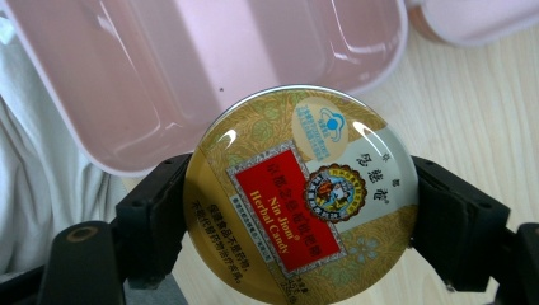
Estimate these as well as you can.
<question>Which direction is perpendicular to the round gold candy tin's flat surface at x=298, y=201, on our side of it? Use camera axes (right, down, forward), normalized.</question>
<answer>(-0.04, 0.21, -0.98)</answer>
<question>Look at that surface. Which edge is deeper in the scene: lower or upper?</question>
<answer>the lower edge</answer>
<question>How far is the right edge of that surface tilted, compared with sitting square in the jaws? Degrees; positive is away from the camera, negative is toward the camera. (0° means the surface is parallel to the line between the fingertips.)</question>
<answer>-3</answer>
